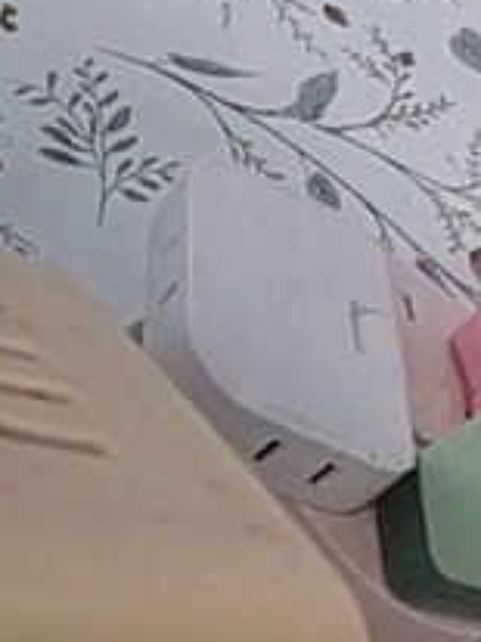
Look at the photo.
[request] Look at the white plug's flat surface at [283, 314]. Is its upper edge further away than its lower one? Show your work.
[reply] Normal (right, down, forward): (0.59, -0.42, -0.69)
Result: yes
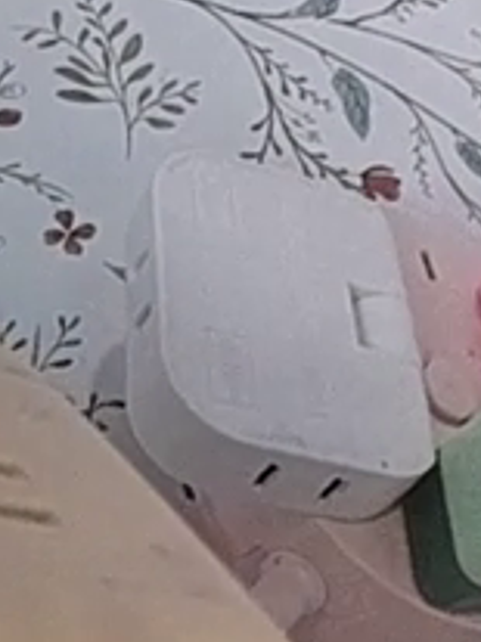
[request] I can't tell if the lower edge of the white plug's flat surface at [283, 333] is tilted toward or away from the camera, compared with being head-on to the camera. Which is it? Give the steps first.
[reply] Normal (right, down, forward): (0.42, -0.56, -0.71)
Result: toward
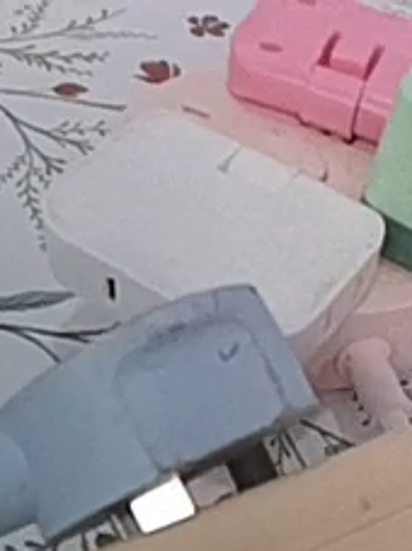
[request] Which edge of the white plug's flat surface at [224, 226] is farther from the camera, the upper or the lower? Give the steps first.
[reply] Normal (right, down, forward): (0.06, -0.66, -0.75)
Result: upper
